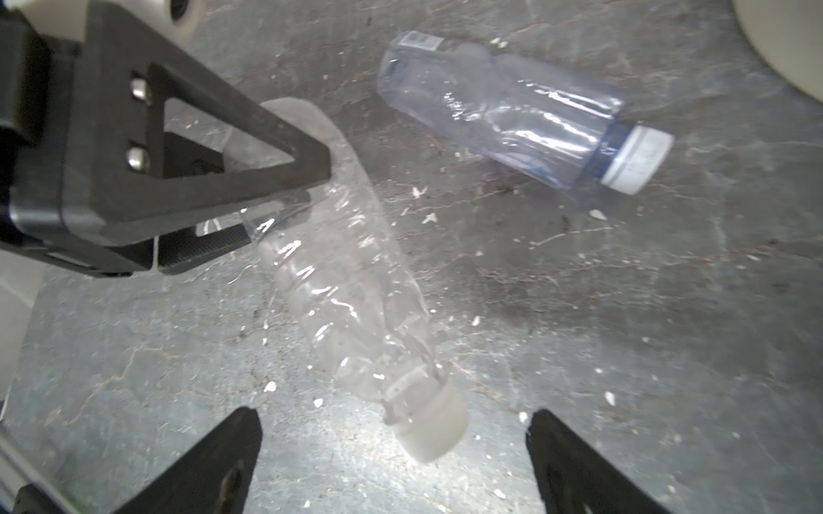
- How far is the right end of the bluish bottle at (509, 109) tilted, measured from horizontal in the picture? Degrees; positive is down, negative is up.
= 23
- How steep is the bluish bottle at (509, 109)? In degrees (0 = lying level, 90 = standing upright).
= 4°.
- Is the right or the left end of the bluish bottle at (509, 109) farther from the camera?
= Left.
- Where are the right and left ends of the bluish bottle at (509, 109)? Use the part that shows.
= (655, 173) and (382, 54)
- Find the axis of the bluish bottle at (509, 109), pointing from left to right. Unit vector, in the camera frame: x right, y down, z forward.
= (0.80, 0.53, -0.28)
